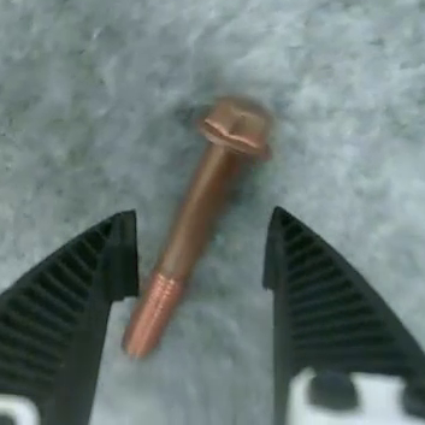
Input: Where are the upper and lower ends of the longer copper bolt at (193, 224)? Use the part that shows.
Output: (250, 100) and (133, 357)
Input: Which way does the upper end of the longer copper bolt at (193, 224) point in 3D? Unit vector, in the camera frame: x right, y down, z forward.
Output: (0.39, -0.83, -0.39)
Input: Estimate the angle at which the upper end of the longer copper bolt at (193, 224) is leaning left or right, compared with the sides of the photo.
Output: 25° right
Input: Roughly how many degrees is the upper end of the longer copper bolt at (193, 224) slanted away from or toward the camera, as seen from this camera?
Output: 26° toward the camera
